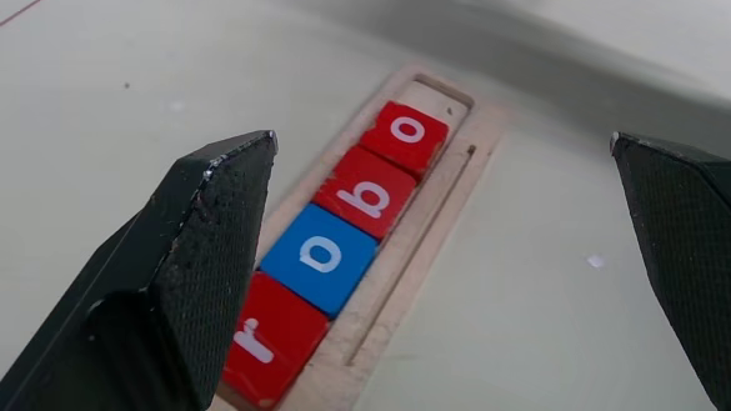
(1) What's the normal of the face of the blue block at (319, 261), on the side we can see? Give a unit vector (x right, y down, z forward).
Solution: x=0.16, y=-0.49, z=-0.85
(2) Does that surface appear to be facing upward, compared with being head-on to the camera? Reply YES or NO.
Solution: YES
